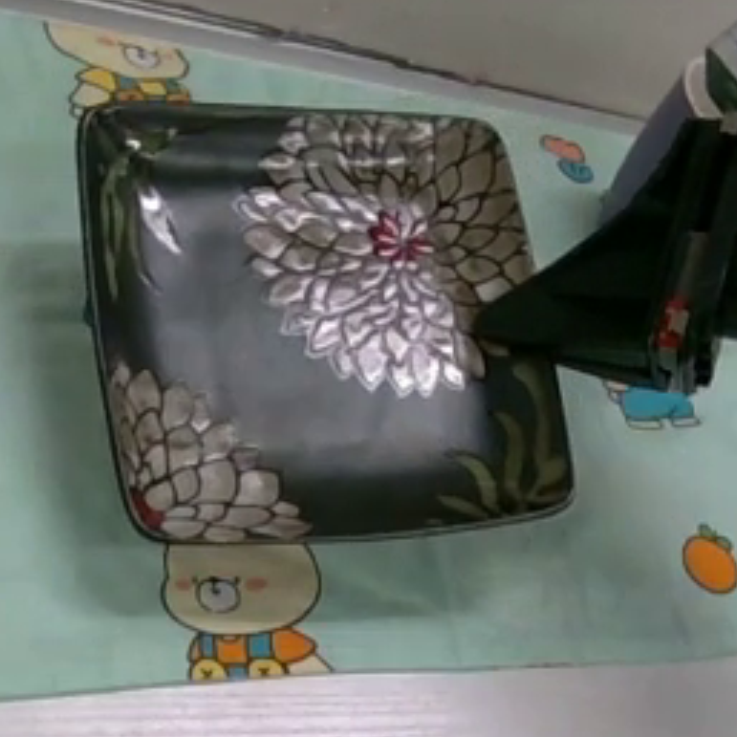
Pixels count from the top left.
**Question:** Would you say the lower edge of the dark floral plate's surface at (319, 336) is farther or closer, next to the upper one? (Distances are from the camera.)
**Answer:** Closer.

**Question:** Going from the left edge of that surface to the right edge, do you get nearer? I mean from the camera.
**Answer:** No.

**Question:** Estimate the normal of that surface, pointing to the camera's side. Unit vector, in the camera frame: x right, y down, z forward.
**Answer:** (0.34, -0.39, -0.86)

